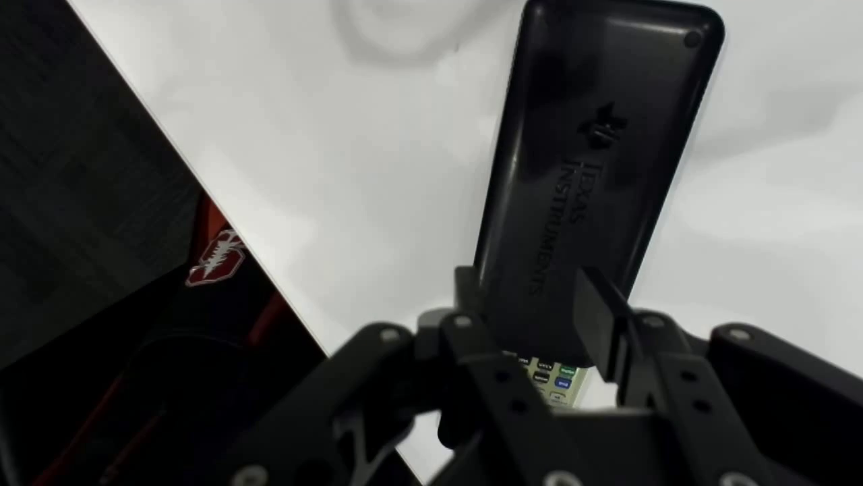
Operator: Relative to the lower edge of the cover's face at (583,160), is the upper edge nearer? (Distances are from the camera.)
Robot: yes
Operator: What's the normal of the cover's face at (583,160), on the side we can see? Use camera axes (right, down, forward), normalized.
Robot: x=-0.19, y=0.48, z=-0.86
